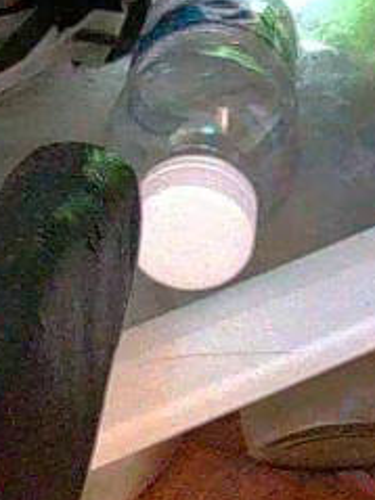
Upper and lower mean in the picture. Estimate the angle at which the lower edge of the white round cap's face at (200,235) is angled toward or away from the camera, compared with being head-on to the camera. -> 32 degrees away from the camera.
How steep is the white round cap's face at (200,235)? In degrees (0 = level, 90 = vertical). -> 85 degrees.
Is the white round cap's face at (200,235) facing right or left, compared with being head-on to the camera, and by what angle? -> 9 degrees left.
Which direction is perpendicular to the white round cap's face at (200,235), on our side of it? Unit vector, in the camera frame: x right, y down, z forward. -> (-0.14, 0.54, -0.83)
